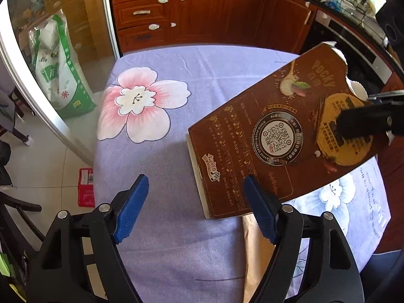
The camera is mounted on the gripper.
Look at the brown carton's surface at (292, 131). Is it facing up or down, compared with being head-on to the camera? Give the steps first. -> Normal (right, down, forward): x=-0.64, y=-0.10, z=-0.77
Result: up
